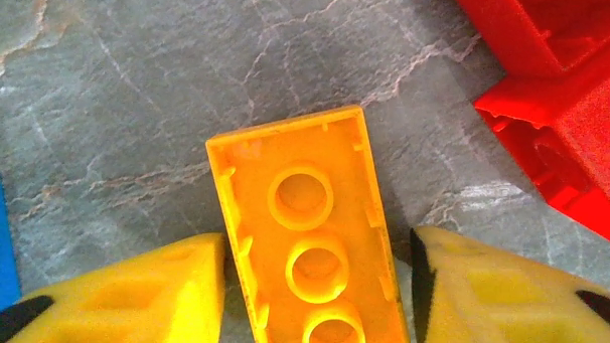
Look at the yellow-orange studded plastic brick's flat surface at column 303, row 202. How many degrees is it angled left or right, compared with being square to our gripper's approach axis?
0 degrees.

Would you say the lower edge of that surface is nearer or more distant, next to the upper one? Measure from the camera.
More distant.

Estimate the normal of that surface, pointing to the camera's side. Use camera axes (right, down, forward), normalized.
x=-0.05, y=0.25, z=-0.97

